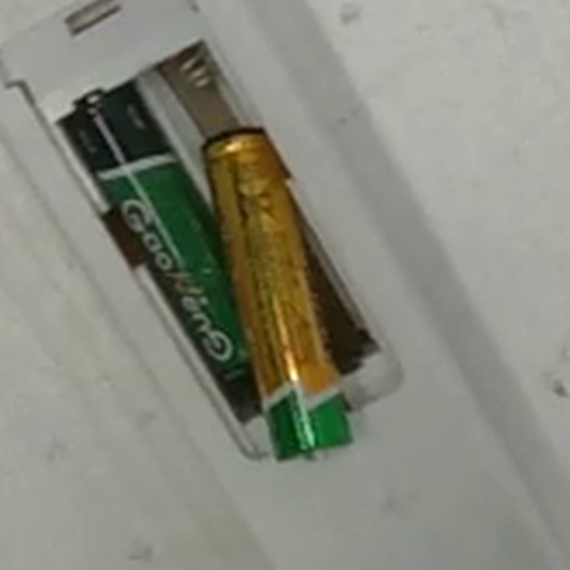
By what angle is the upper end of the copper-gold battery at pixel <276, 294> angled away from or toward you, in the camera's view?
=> 6° toward
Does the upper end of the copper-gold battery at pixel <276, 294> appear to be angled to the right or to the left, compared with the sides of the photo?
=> left
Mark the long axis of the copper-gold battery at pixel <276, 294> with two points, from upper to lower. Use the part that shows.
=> <234, 129> and <316, 453>
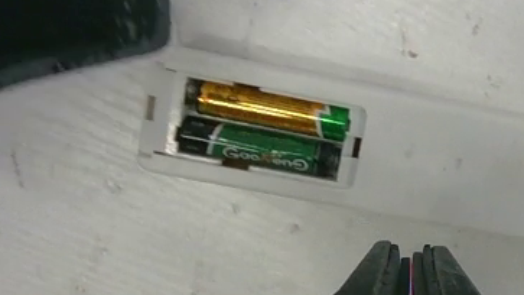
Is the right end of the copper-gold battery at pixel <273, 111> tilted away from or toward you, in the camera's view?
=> toward
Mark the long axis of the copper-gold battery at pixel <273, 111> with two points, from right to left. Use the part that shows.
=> <348, 127> and <194, 93>
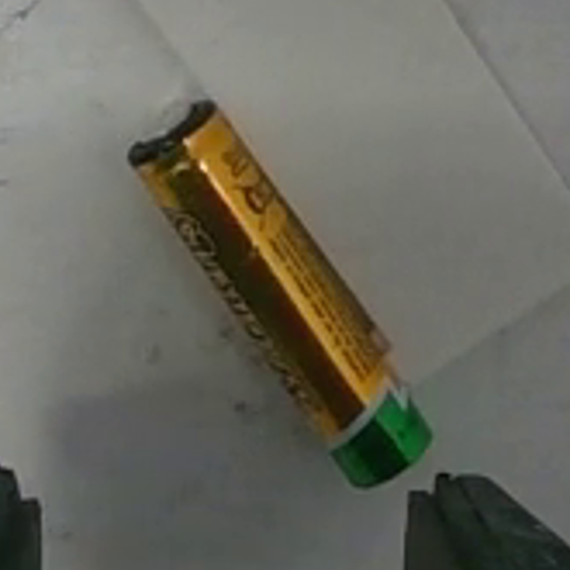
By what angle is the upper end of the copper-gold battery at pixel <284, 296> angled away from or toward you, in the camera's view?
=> 15° toward
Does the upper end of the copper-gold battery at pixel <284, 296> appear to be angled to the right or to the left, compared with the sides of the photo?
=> left
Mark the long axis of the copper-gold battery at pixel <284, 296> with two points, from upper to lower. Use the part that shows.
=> <166, 124> and <402, 469>
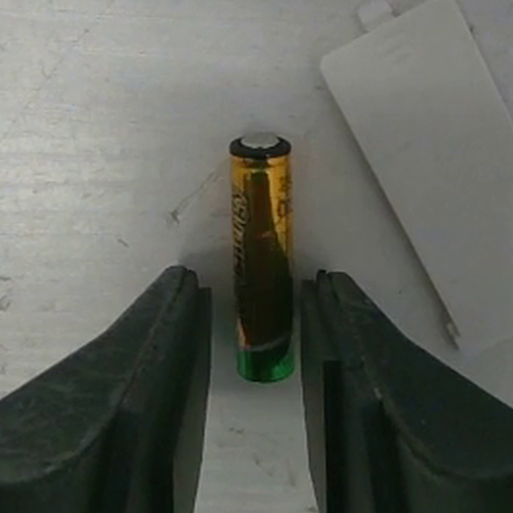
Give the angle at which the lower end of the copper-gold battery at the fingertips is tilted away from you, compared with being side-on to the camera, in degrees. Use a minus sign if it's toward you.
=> 26
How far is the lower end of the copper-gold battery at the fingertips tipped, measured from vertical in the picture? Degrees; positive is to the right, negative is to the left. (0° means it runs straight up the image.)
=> 2
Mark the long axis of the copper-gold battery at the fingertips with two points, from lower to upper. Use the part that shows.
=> <266, 381> and <259, 133>
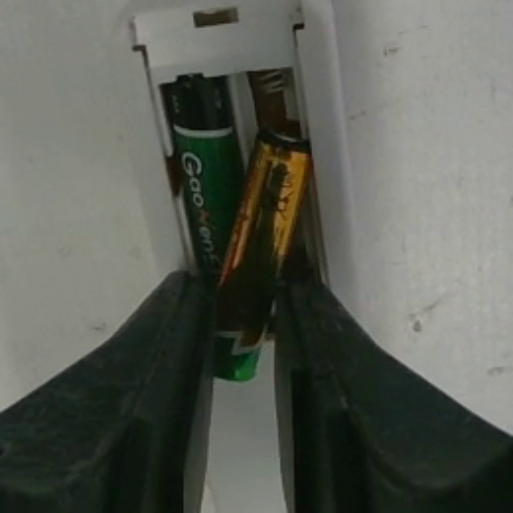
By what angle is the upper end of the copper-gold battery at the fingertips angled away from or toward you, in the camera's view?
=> 18° toward
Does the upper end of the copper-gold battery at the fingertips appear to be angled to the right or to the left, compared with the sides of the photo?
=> right
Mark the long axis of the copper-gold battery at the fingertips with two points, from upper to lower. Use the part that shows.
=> <286, 137> and <226, 378>
